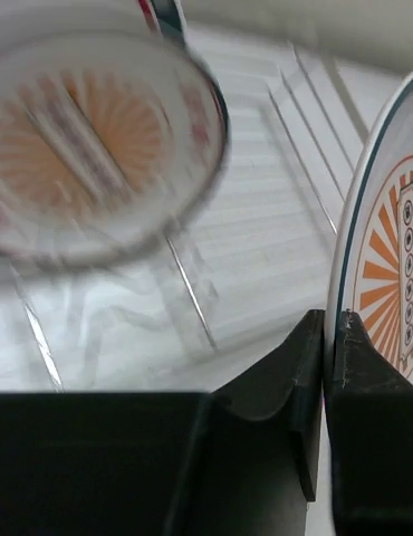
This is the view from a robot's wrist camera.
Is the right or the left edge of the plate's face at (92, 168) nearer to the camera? The left edge.
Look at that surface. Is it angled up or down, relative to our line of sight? Down.
